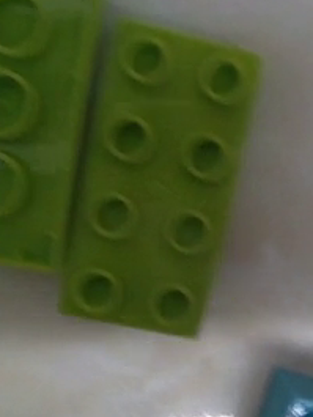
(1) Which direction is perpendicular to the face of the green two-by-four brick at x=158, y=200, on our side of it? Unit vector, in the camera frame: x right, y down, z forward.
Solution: [0.04, 0.06, -1.00]
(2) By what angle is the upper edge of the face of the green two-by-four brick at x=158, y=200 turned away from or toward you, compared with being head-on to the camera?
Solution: 3° toward
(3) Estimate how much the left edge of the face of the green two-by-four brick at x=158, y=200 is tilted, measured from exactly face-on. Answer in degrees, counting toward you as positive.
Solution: 3
